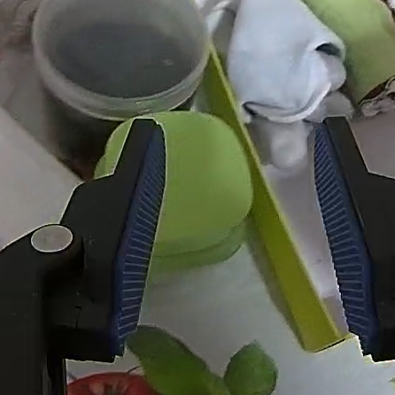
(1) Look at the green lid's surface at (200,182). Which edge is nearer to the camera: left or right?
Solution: left
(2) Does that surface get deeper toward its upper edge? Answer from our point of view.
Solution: yes
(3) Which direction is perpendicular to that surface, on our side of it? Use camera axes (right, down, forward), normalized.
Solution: (0.19, -0.35, -0.92)
